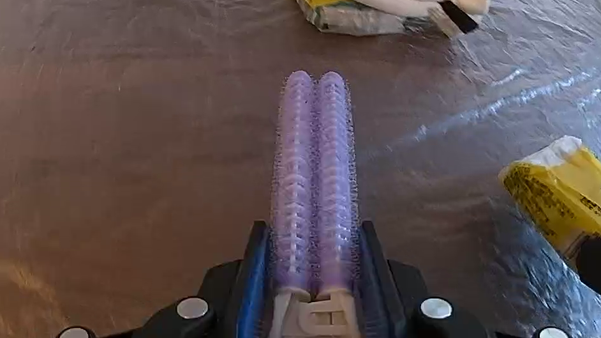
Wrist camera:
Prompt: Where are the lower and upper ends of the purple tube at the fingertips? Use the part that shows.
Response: (291, 291) and (296, 71)

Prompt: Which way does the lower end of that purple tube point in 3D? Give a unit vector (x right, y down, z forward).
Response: x=-0.01, y=0.82, z=-0.57

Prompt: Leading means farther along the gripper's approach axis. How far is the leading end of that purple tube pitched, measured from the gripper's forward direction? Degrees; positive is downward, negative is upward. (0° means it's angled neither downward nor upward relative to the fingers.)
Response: -37

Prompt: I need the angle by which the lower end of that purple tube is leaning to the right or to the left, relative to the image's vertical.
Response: 1 deg left.

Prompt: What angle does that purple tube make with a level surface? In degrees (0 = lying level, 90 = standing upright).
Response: 2 deg.

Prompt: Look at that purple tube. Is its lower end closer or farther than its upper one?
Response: Closer.

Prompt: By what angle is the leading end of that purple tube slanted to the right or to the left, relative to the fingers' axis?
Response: 0 deg.

